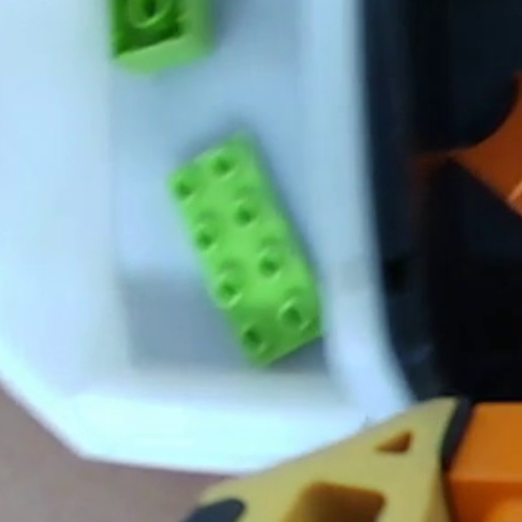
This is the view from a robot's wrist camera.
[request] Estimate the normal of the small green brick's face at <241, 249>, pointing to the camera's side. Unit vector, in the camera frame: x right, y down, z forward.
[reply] [-0.33, 0.02, -0.95]
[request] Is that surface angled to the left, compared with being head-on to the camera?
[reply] yes
